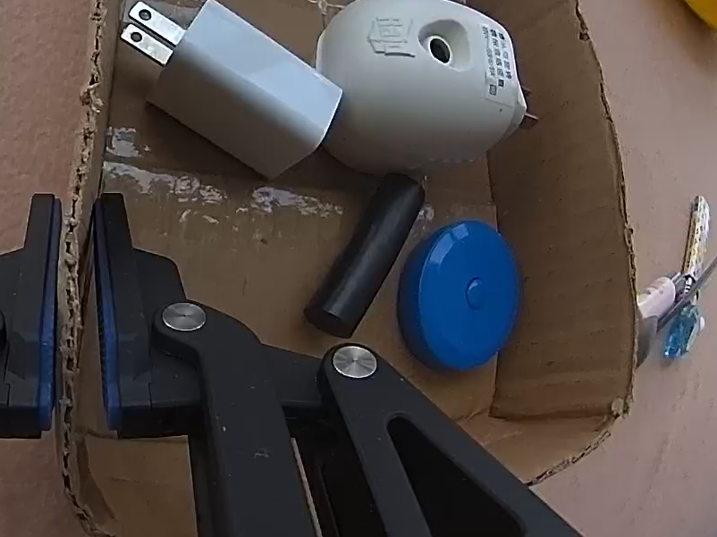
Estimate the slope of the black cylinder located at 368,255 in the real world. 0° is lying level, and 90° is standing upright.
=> 2 degrees
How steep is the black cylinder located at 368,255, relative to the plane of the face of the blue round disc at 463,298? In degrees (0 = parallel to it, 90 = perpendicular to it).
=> 1 degree
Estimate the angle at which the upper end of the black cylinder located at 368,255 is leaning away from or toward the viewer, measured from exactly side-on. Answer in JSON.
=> {"direction": "away", "degrees": 25}
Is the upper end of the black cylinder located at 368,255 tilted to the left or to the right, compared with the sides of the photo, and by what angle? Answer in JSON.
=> {"direction": "right", "degrees": 29}
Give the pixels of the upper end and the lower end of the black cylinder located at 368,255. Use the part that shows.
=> 409,176 and 322,331
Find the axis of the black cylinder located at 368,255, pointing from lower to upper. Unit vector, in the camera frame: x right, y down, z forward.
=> [0.45, -0.80, 0.39]
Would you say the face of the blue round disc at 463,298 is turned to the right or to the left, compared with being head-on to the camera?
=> Right
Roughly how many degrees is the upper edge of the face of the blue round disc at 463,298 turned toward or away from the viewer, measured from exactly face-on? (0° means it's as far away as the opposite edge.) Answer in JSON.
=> {"direction": "away", "degrees": 5}
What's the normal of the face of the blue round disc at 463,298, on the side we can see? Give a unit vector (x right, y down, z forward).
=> [0.52, -0.10, -0.85]
